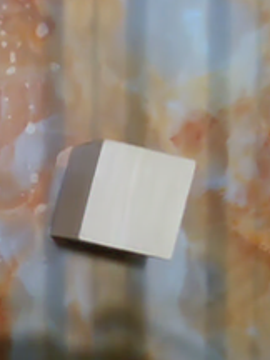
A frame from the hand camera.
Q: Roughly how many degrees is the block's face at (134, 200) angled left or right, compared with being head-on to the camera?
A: right by 20 deg
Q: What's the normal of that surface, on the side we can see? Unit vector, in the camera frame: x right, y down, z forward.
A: x=0.34, y=-0.03, z=-0.94
